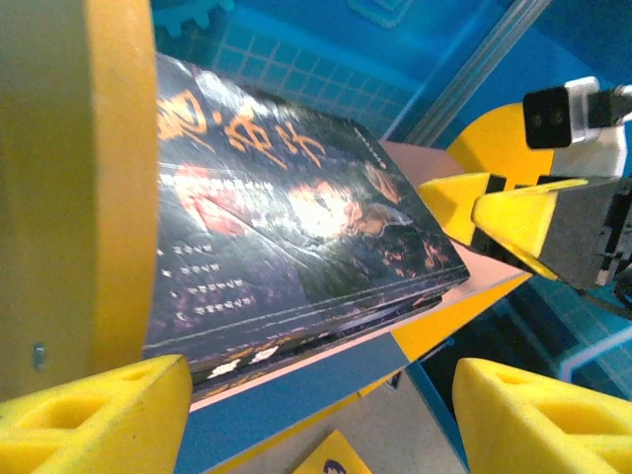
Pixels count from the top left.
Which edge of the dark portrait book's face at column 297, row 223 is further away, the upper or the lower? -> the upper edge
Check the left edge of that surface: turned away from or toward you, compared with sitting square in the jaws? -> toward
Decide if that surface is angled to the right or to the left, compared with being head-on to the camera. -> right
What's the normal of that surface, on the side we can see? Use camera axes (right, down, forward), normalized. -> [0.55, -0.53, -0.64]
